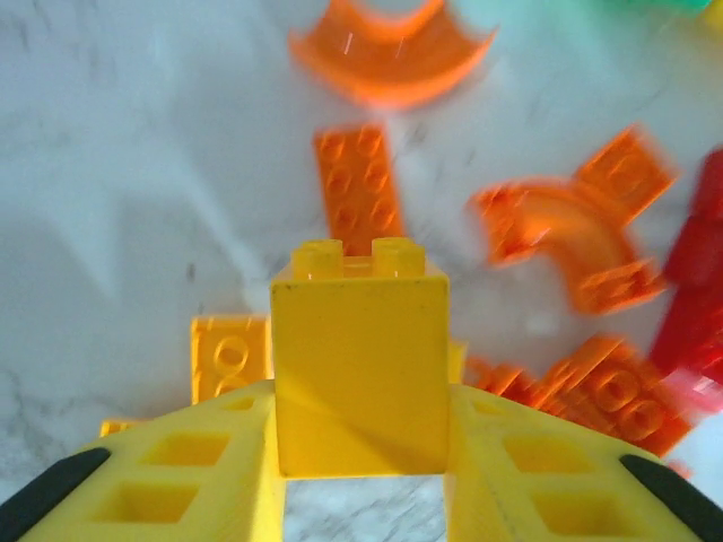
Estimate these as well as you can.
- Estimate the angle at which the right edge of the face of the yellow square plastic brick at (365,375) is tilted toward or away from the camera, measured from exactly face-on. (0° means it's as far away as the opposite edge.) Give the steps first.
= Normal (right, down, forward): [0.00, 0.08, -1.00]
Result: Away from the camera by 1°
